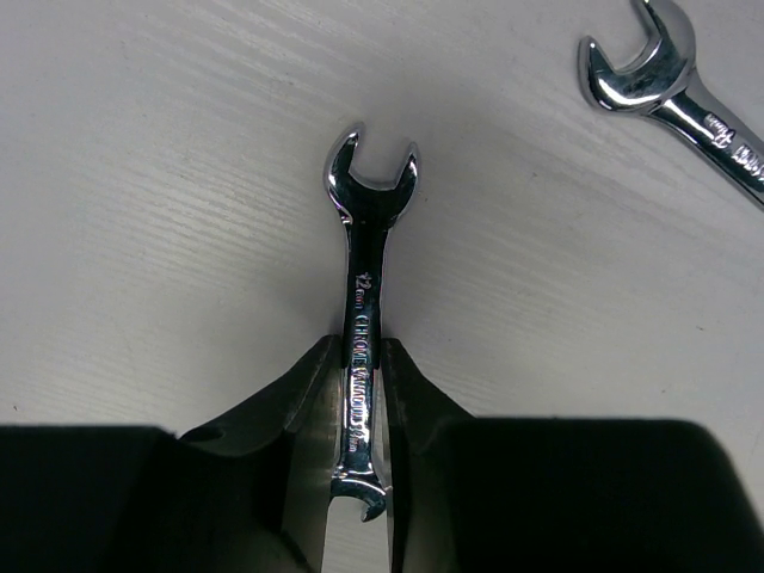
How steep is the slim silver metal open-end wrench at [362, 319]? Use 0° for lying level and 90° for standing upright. 5 deg
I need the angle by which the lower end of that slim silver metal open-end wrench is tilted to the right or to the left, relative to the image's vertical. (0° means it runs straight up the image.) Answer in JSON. {"direction": "left", "degrees": 3}
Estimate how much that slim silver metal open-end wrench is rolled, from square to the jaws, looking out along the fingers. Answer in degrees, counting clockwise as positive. 3
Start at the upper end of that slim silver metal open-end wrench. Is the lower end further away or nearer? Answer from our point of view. further away
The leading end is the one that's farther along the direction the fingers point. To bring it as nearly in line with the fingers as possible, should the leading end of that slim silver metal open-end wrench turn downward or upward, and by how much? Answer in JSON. {"turn": "down", "degrees": 64}
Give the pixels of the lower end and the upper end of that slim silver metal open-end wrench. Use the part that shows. [353, 520] and [371, 125]
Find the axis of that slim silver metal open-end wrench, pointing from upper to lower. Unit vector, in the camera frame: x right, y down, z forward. x=-0.06, y=0.92, z=0.40
